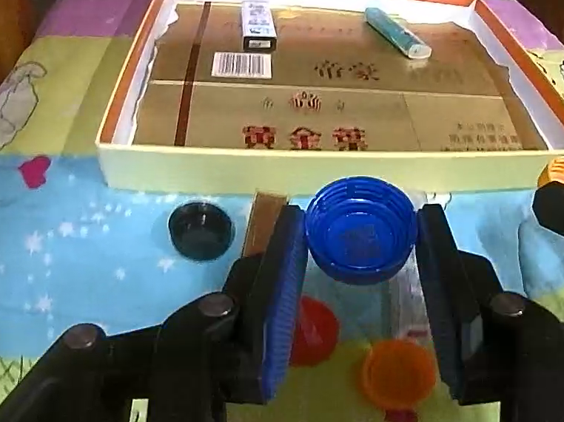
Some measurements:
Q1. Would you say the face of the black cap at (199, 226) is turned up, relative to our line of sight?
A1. Yes.

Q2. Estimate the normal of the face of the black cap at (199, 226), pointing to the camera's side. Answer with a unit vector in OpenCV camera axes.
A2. x=0.12, y=-0.57, z=-0.82

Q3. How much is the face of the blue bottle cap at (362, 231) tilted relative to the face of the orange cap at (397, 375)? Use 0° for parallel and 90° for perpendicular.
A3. 22 deg.

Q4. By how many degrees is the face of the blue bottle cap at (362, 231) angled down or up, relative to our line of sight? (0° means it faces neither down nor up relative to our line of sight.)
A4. 8 deg up.

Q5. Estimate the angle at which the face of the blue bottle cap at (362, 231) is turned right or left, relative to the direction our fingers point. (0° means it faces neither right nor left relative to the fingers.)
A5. 2 deg right.

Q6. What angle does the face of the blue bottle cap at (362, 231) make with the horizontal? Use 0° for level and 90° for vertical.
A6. 30 deg.

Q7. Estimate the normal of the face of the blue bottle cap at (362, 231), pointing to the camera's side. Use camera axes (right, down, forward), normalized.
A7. x=-0.12, y=-0.19, z=-0.97

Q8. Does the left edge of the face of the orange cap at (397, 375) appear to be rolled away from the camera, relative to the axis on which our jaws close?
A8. No.

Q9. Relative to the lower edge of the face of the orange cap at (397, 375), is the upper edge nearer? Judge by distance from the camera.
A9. No.

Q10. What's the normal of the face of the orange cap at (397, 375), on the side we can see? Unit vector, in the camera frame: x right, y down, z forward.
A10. x=0.06, y=-0.51, z=-0.86

